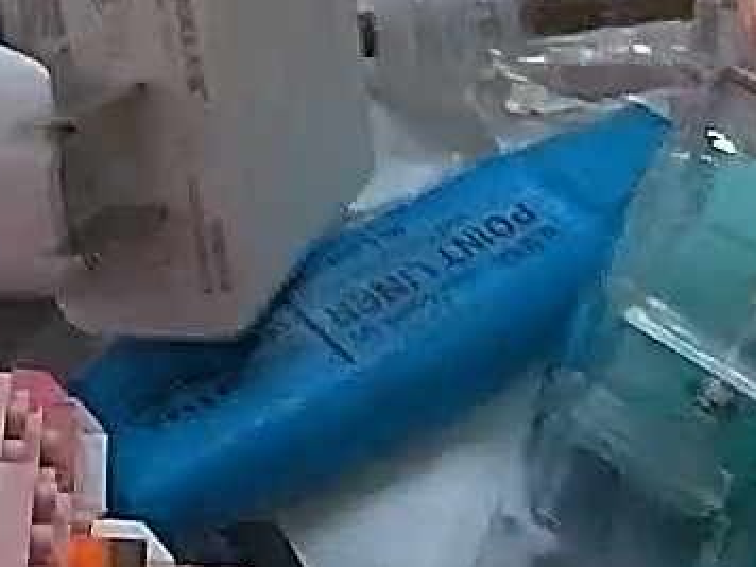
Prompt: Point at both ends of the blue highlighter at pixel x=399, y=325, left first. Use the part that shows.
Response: x=116, y=510 and x=669, y=126

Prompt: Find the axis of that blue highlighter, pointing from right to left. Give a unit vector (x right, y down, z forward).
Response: [-0.66, 0.42, -0.62]

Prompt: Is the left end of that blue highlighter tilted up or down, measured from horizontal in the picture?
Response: Down.

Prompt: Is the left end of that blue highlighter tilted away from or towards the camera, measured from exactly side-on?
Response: Towards the camera.

